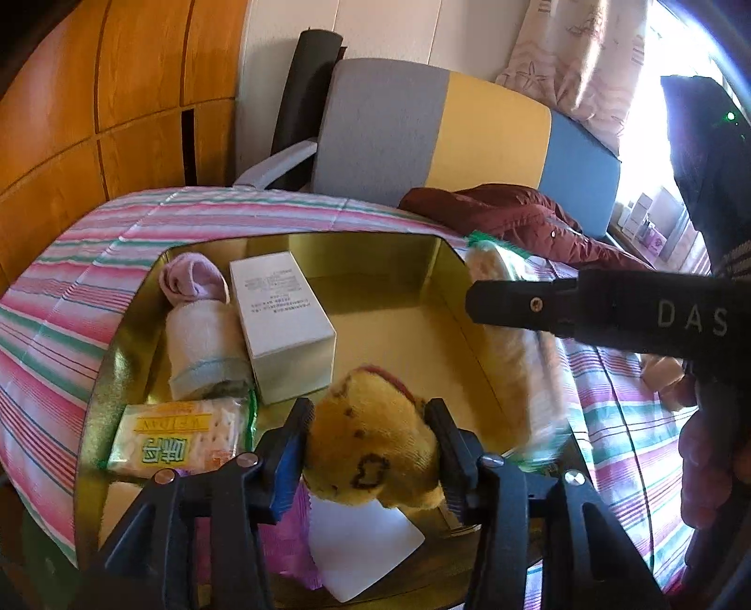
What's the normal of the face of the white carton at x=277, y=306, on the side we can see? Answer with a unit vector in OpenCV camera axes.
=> x=0.20, y=-0.75, z=-0.63
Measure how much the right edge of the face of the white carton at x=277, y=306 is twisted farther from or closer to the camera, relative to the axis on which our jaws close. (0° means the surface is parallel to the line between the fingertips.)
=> farther by 10 degrees
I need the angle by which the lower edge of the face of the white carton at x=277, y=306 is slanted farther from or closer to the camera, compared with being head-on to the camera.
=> closer by 48 degrees
